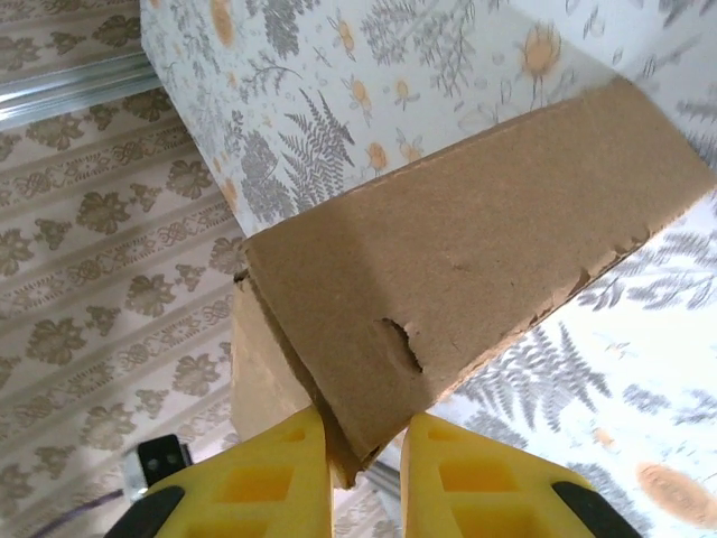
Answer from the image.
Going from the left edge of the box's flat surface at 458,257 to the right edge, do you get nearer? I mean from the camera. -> No
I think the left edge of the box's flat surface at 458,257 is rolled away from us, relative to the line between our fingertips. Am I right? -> No
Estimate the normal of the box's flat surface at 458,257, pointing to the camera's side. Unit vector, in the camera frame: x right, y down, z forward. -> (0.27, -0.34, -0.90)
